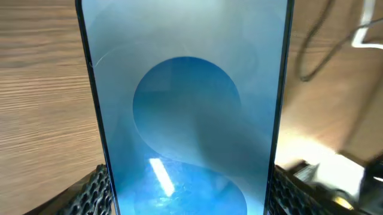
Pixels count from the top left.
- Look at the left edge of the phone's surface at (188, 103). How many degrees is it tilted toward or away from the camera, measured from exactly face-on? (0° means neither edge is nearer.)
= 2° away from the camera
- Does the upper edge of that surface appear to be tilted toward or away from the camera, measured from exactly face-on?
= toward the camera
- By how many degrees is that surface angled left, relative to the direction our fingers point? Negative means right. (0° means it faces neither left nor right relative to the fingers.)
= 1
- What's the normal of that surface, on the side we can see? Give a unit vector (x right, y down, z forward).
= x=-0.02, y=0.30, z=-0.96
